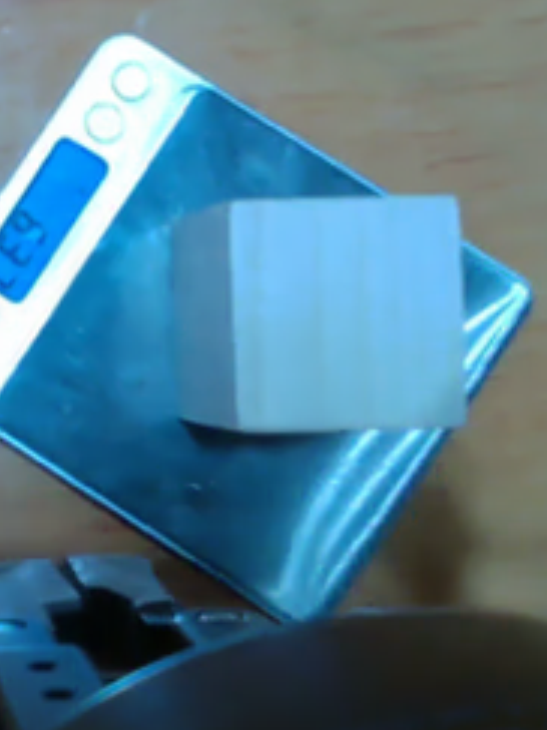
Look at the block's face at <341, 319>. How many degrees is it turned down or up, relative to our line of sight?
Down by 3 degrees.
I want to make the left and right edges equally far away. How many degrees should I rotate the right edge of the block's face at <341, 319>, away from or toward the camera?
Turn it toward the camera by 21 degrees.
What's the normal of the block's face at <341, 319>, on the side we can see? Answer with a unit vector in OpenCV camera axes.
x=0.31, y=0.07, z=-0.95
